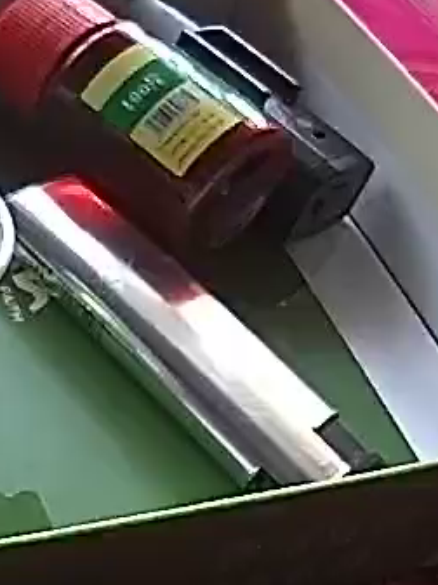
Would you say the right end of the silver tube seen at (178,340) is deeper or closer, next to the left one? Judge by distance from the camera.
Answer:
closer
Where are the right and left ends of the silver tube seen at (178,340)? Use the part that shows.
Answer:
(337,494) and (15,190)
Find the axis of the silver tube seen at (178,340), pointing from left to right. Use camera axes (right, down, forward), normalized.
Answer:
[0.71, 0.63, -0.32]
